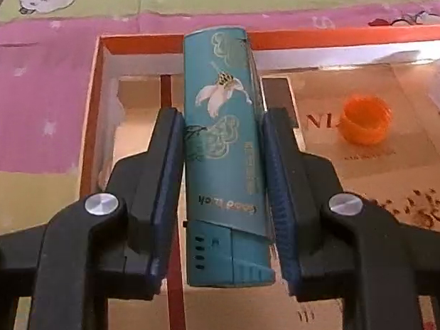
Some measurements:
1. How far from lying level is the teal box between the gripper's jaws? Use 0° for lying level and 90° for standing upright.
18 degrees
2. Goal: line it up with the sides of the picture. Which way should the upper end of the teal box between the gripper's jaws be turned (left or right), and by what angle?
Turn it right by 2 degrees
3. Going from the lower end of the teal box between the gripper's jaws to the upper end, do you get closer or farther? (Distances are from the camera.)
Farther
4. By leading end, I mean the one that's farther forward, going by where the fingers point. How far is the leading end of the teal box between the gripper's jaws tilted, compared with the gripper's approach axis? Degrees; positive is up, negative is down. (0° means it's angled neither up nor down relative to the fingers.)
38
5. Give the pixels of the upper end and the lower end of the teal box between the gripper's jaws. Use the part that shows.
<219, 27> and <229, 287>
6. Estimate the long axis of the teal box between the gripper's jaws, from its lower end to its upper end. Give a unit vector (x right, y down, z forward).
[-0.03, -0.96, 0.28]
